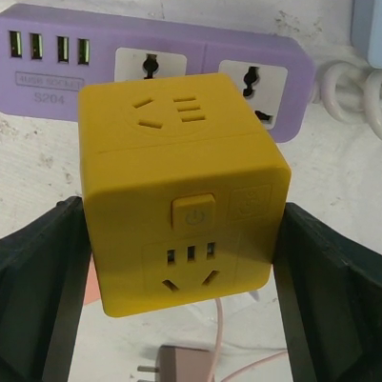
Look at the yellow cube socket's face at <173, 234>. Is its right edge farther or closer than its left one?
farther
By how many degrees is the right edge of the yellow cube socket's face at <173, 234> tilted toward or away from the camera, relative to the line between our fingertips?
11 degrees away from the camera
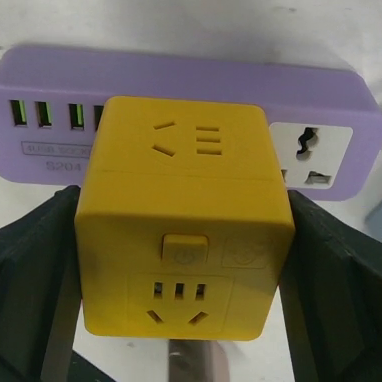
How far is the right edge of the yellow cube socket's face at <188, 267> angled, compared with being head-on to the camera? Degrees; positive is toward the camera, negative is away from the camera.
-2
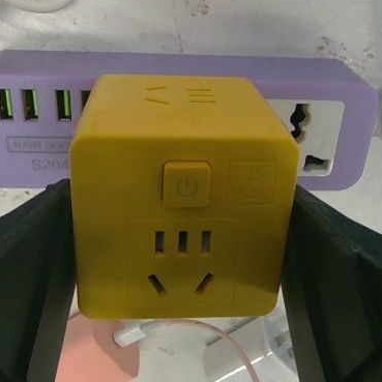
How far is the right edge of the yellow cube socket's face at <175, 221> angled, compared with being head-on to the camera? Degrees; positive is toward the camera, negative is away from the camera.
-4
